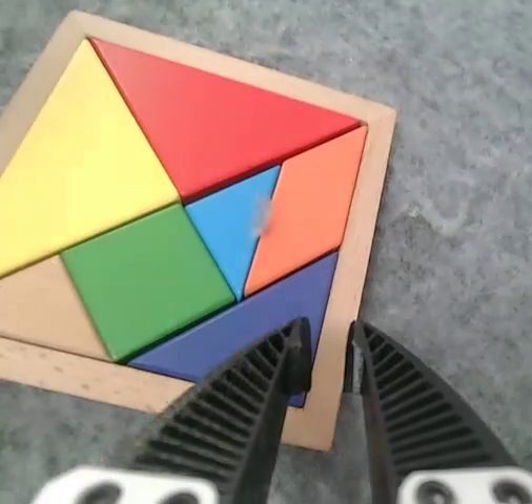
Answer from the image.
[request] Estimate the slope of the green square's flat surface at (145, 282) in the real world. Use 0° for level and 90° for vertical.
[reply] 1°
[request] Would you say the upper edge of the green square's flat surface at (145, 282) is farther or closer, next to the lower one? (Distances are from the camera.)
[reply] farther
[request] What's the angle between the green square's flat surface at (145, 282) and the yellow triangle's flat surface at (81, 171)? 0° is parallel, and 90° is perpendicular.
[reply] 4°
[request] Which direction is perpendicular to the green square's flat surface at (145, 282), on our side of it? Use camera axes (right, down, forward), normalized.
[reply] x=0.04, y=-0.33, z=-0.94
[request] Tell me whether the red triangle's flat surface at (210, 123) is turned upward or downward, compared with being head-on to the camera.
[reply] up
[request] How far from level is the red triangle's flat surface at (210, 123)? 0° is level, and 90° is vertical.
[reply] 2°
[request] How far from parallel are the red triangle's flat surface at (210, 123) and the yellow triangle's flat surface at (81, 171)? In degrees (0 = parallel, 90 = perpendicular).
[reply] 1°
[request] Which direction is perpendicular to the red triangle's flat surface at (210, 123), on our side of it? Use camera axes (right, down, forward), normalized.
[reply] x=0.04, y=-0.37, z=-0.93
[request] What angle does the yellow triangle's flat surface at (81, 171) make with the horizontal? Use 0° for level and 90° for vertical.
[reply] 3°
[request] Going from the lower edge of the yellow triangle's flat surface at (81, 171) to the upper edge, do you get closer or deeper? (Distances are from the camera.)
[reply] deeper
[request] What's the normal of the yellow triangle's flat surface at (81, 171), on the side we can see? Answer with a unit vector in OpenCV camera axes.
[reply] x=0.02, y=-0.38, z=-0.92
